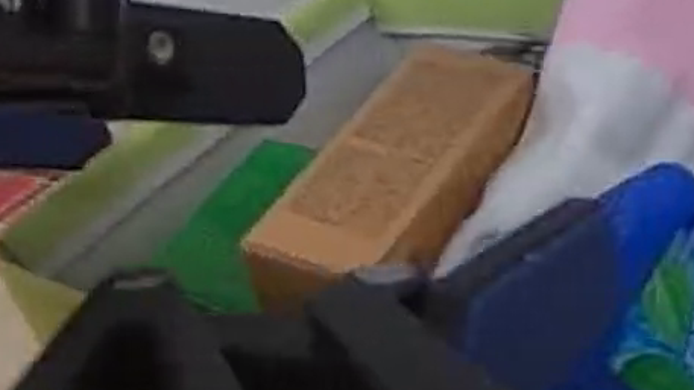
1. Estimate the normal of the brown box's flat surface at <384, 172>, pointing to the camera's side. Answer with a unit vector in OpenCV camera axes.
[-0.20, -0.76, -0.62]
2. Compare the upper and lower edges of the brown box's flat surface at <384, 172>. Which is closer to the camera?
Lower.
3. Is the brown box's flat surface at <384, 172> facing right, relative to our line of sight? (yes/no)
No.
